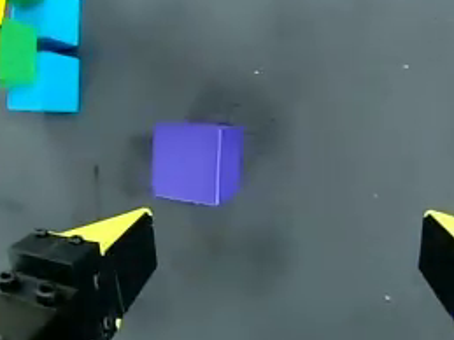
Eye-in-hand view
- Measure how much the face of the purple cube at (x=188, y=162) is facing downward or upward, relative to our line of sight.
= Down by 8°
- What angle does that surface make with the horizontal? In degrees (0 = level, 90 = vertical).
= 2°
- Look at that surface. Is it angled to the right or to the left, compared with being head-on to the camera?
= Left
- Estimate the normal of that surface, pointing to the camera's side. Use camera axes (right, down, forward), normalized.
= (-0.29, 0.15, -0.95)
